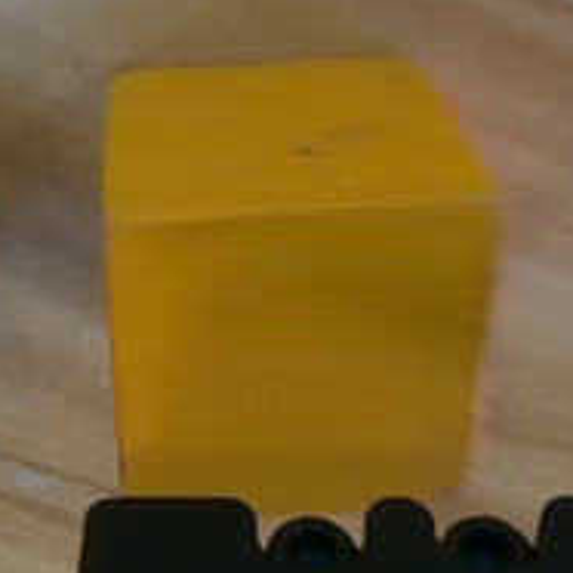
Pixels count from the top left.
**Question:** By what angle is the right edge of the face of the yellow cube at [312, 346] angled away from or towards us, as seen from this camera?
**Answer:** Away by 9 degrees.

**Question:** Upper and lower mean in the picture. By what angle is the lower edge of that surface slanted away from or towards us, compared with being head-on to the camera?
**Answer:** Away by 31 degrees.

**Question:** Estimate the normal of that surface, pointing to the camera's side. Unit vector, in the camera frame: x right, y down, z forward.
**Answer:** [0.12, 0.47, -0.87]

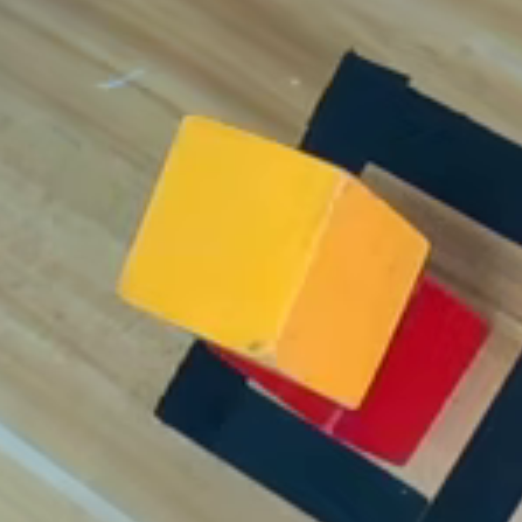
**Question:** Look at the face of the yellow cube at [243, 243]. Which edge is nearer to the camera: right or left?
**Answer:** Right.

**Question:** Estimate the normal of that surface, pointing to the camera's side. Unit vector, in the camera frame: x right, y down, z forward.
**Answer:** [-0.50, -0.29, -0.81]

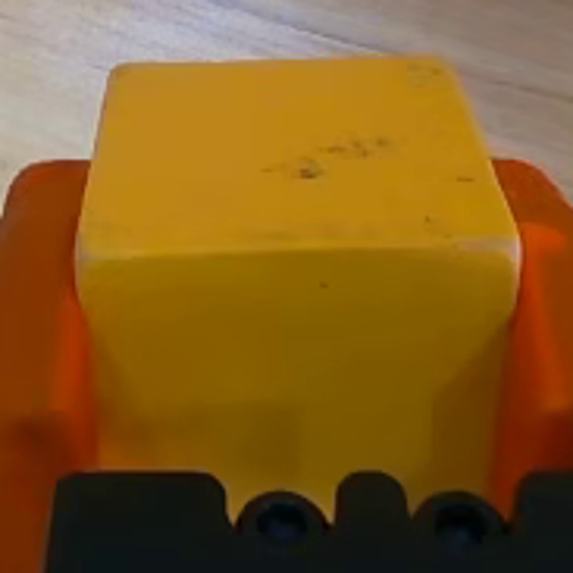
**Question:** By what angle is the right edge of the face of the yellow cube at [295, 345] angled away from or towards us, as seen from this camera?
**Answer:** Away by 3 degrees.

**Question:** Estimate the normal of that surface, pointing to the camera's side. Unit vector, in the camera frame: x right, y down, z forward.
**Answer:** [0.04, 0.57, -0.82]

